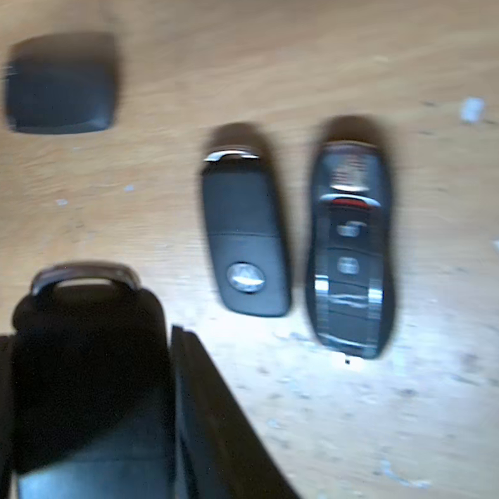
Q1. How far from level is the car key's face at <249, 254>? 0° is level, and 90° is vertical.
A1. 2°

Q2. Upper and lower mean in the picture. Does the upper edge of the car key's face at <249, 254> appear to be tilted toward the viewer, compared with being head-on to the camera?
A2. Yes

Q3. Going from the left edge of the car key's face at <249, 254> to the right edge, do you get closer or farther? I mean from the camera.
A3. Closer

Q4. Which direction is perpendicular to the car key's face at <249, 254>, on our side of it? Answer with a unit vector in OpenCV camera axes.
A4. [-0.19, 0.45, -0.87]

